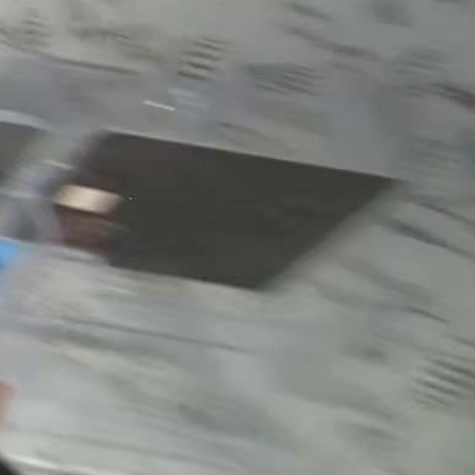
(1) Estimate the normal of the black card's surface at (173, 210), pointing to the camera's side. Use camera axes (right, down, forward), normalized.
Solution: x=0.52, y=0.67, z=-0.53
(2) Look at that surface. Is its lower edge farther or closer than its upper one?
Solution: Farther
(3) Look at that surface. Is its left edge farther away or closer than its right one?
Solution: Closer
